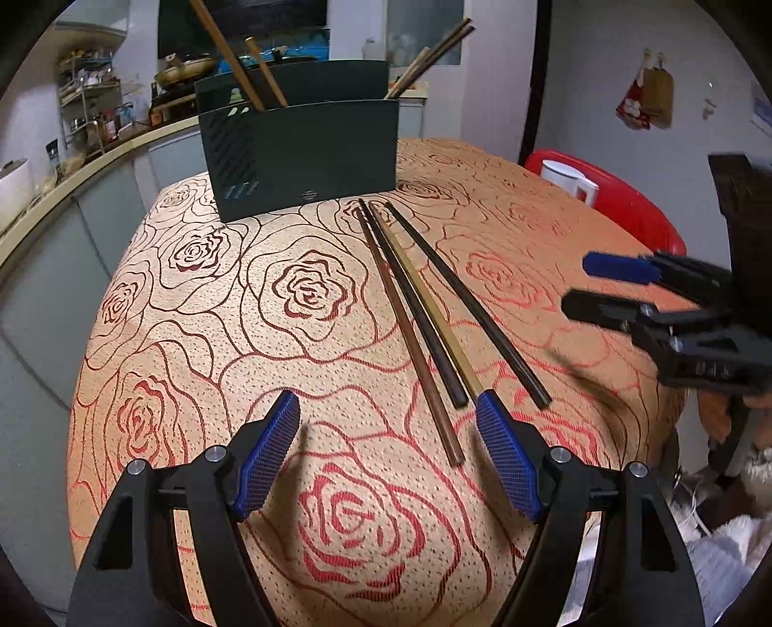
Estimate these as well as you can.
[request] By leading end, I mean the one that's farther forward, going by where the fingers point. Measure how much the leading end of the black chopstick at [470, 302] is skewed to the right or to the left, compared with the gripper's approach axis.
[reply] left by 22°
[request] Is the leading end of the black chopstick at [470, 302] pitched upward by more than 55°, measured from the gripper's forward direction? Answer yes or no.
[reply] no
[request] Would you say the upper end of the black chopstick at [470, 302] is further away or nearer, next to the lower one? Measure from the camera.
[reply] further away
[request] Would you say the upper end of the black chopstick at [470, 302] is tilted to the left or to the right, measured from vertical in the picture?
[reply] left
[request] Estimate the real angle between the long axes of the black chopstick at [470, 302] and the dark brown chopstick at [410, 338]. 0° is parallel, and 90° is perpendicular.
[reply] 5°
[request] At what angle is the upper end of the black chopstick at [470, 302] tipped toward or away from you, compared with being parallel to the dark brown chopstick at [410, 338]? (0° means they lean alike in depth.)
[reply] toward by 3°
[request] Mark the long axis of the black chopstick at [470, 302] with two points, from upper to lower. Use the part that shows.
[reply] [385, 202] and [547, 407]
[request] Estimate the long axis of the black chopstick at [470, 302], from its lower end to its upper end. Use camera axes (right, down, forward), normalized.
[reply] (-0.33, -0.66, 0.67)
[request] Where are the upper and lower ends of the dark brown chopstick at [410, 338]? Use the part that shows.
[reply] [358, 211] and [459, 465]
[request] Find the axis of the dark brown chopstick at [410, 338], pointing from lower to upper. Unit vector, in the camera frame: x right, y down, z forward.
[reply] (-0.24, -0.69, 0.69)
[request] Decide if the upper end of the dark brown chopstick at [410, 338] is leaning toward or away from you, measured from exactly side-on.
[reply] away
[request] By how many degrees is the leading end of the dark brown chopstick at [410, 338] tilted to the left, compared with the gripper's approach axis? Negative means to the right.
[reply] 16
